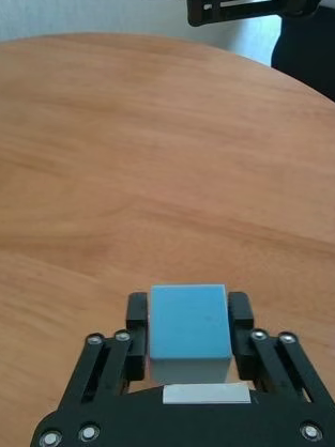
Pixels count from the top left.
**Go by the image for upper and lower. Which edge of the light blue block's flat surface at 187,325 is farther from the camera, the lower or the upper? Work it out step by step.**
Normal (right, down, forward): (-0.05, -0.66, -0.75)
Result: Upper

